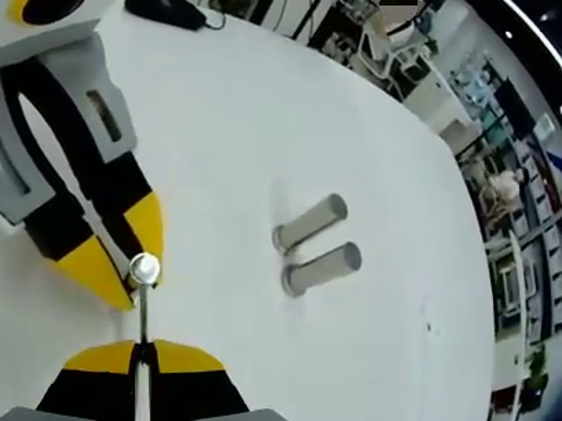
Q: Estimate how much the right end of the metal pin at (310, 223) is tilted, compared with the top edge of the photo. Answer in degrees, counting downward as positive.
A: -31
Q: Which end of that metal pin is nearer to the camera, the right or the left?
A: Right
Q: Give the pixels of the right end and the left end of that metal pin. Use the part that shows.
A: (345, 201) and (274, 244)
